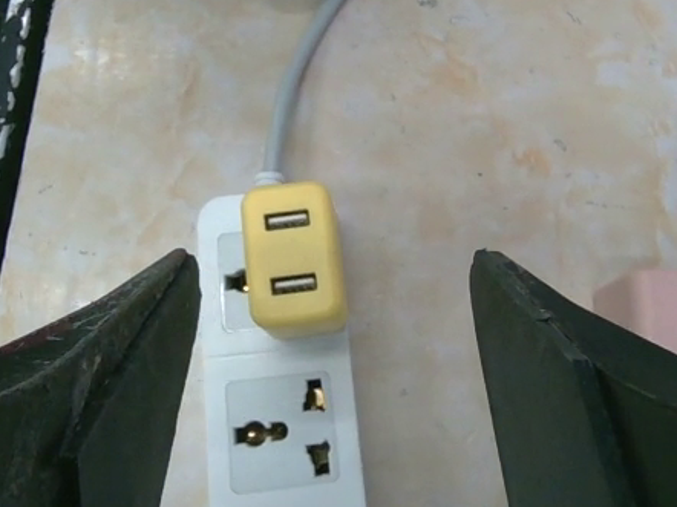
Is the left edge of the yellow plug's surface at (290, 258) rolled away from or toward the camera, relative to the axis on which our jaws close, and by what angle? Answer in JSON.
{"direction": "away", "degrees": 2}
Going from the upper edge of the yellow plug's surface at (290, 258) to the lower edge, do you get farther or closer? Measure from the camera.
closer
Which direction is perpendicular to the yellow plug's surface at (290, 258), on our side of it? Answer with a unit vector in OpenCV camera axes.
[-0.04, -0.17, -0.98]
